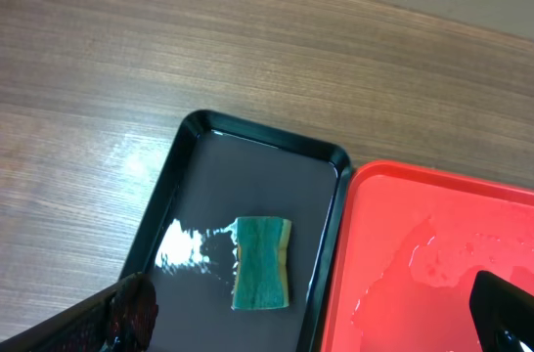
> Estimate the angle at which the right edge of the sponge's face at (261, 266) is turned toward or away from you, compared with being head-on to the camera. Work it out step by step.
Normal (right, down, forward): [-0.06, -0.29, -0.96]
Result: 4° toward me.
